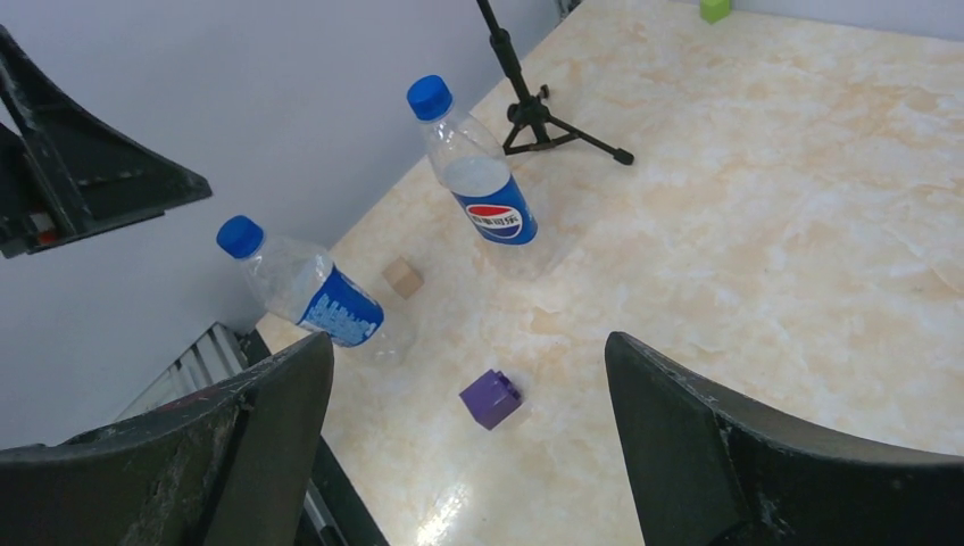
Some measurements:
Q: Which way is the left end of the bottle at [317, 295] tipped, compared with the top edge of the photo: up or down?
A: Up
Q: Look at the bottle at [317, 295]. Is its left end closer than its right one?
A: Yes
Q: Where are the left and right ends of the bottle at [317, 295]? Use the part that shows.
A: [222, 226] and [404, 357]
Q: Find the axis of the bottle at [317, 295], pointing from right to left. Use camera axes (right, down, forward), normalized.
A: x=-0.46, y=-0.53, z=-0.71
